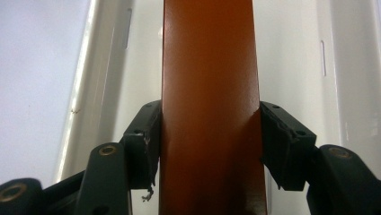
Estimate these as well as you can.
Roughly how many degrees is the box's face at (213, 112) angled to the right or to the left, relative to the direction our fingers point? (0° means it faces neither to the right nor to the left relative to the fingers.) 1° to the right
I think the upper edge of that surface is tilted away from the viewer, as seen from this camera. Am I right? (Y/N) Y
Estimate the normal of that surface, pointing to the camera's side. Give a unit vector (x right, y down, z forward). [0.03, -0.17, -0.98]
